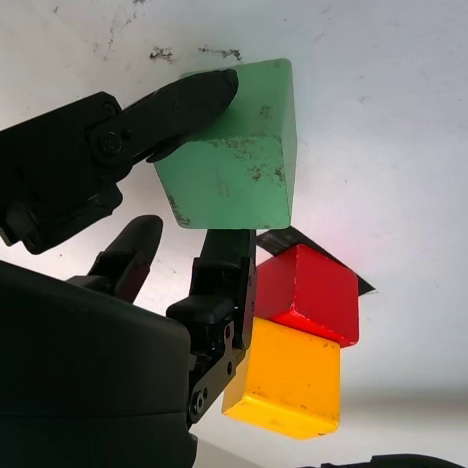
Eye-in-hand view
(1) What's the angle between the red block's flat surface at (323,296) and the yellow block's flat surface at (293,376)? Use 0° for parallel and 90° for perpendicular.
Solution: 16°.
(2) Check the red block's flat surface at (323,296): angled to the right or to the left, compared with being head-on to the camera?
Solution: To the right.
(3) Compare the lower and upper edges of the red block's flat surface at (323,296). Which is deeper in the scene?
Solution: The upper edge.
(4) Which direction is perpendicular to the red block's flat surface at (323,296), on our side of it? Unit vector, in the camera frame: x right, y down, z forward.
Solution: [0.54, -0.46, -0.71]
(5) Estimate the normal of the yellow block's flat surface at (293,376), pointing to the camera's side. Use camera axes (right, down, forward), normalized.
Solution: [0.28, -0.56, -0.78]
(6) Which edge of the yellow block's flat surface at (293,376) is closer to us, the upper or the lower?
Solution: The lower edge.
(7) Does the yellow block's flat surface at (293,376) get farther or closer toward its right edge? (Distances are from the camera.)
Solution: Farther.
